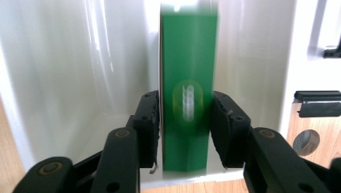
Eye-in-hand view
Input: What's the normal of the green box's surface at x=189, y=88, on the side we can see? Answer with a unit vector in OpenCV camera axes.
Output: x=0.12, y=0.29, z=-0.95
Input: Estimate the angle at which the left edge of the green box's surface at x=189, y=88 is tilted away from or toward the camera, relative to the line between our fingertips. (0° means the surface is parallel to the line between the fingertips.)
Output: 7° toward the camera
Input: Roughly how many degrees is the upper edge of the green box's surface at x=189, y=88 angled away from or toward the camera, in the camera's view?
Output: 14° toward the camera
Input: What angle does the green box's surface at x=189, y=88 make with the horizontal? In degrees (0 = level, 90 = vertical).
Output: 1°
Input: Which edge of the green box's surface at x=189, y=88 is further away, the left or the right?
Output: The right edge
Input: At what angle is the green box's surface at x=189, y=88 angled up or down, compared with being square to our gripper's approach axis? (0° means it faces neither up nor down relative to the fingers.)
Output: 1° up
